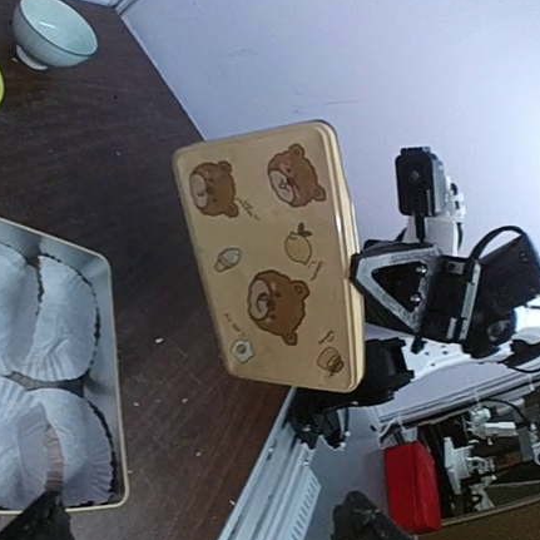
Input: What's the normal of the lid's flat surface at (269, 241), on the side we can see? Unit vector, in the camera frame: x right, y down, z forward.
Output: [-0.36, 0.39, -0.85]
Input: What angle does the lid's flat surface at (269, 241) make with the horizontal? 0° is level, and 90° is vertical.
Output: 84 degrees
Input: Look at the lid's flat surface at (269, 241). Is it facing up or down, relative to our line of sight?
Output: Down
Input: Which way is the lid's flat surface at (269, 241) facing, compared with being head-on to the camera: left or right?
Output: Left
